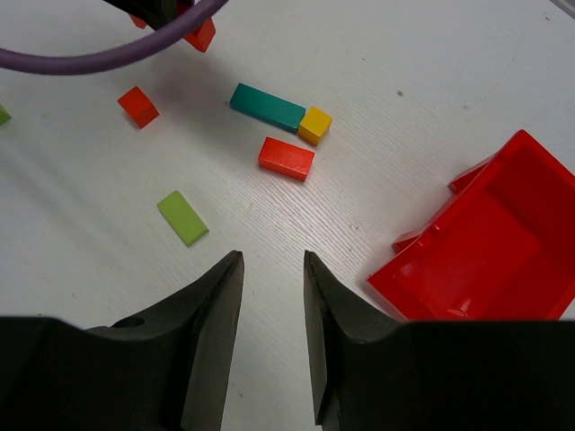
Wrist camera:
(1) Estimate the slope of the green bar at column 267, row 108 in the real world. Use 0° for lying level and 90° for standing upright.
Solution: 1 degree
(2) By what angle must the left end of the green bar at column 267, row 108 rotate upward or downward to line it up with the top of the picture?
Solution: turn it 22 degrees downward
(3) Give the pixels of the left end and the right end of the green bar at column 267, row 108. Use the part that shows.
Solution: column 232, row 94 and column 302, row 122
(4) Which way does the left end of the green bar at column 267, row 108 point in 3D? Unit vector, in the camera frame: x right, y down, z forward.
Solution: [-0.92, -0.38, 0.06]
